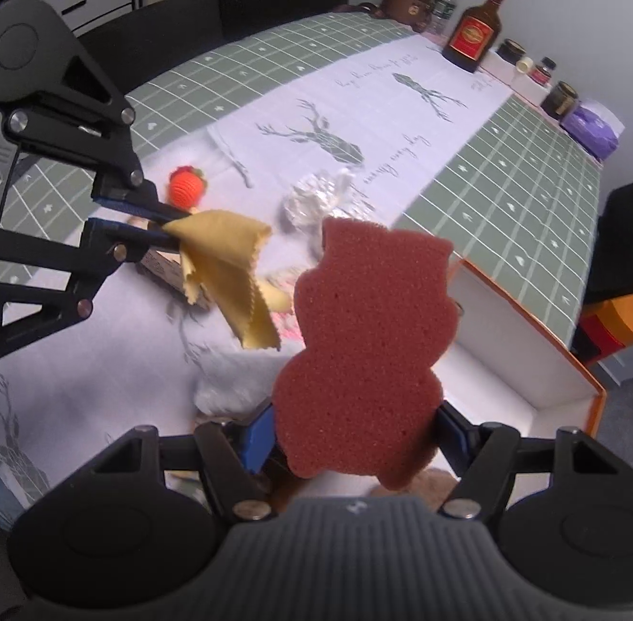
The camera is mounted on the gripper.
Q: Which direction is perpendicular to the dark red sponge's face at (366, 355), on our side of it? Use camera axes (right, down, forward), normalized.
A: x=0.00, y=-0.24, z=-0.97
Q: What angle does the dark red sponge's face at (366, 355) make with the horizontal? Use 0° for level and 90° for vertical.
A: 12°.
